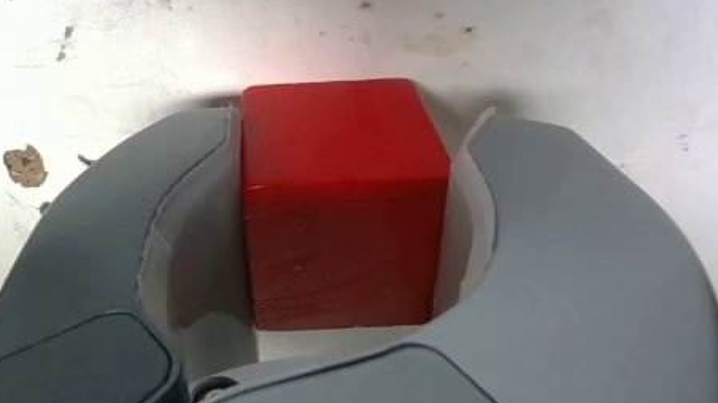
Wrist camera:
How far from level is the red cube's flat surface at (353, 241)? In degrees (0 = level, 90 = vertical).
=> 2°
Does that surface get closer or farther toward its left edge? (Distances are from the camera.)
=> Closer
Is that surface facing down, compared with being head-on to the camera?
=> Yes
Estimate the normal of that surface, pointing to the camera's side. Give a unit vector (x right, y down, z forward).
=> x=0.13, y=0.56, z=-0.82
